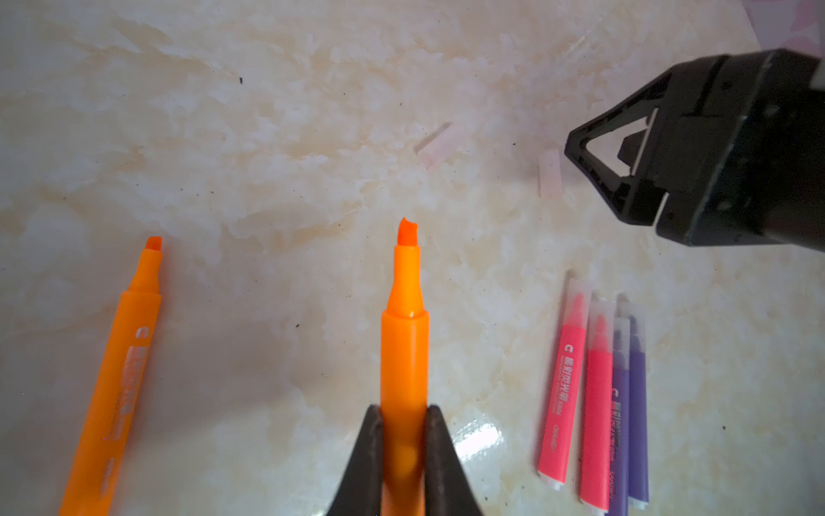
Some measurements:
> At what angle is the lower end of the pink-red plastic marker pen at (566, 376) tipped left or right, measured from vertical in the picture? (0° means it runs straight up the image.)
left by 8 degrees
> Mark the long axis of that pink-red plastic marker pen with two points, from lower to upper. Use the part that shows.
(551, 487) and (579, 278)
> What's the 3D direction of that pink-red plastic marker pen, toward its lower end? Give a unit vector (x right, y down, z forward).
[-0.31, 0.90, -0.32]
